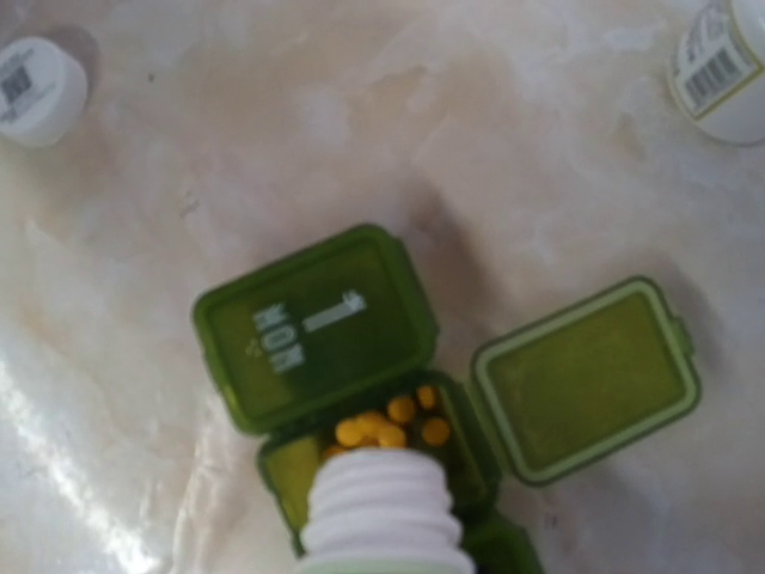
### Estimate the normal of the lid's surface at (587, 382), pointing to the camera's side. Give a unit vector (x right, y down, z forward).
[-0.07, -0.11, -0.99]

